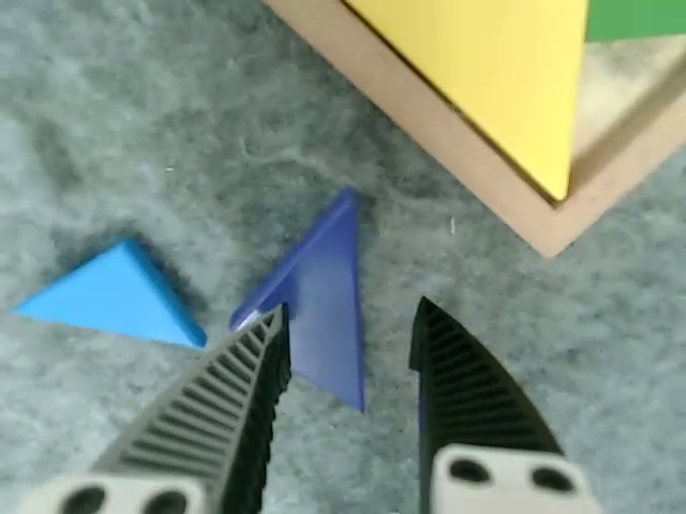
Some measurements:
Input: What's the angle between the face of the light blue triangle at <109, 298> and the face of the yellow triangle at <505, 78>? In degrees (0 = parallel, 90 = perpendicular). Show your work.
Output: Normal (right, down, forward): [-0.01, 0.43, -0.90]
Other normal: [0.02, 0.51, -0.86]
Result: 5 deg
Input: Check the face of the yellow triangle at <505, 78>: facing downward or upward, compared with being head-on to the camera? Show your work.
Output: Normal (right, down, forward): [0.02, 0.51, -0.86]
Result: down
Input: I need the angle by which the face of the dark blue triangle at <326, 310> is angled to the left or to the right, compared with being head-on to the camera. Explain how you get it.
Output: Normal (right, down, forward): [0.00, 0.50, -0.86]
Result: left by 2 deg
